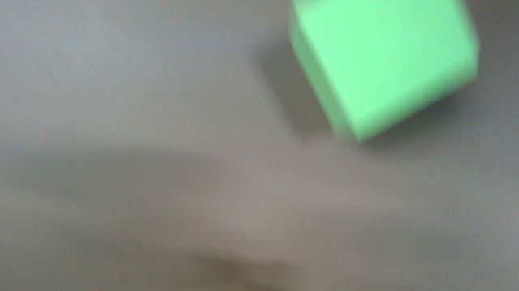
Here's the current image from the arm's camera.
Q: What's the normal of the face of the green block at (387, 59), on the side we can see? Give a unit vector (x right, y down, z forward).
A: x=-0.07, y=0.10, z=-0.99
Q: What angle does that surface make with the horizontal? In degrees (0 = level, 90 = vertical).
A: 5 degrees.
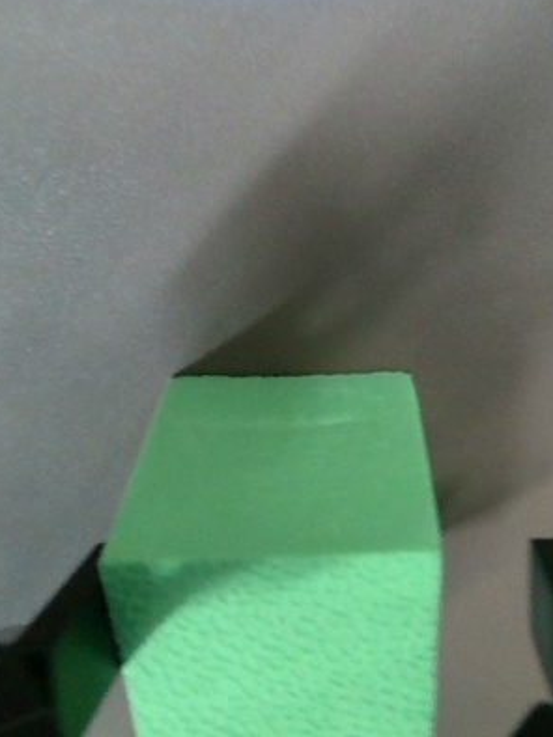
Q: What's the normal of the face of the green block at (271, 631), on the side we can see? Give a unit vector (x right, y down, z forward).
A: x=-0.09, y=0.48, z=-0.87
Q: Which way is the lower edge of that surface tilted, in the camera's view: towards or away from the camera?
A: Away.
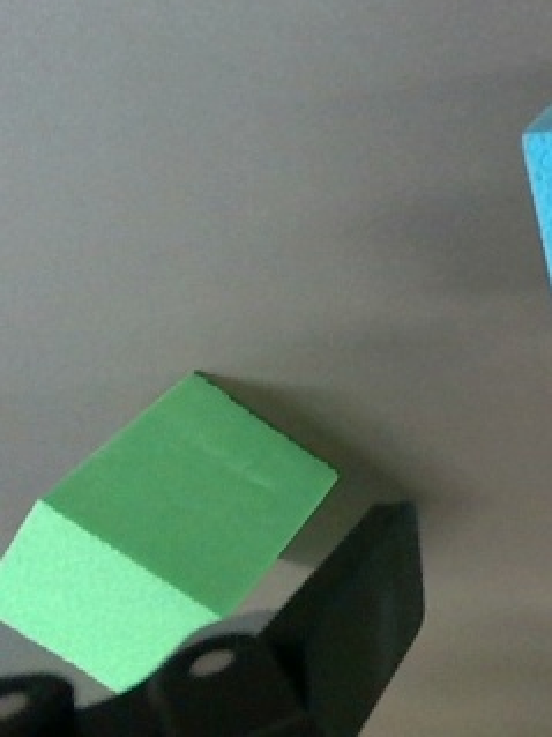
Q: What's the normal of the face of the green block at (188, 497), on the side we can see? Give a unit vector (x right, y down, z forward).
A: x=0.34, y=-0.51, z=-0.79
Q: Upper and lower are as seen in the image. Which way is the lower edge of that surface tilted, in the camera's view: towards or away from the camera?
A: Towards.
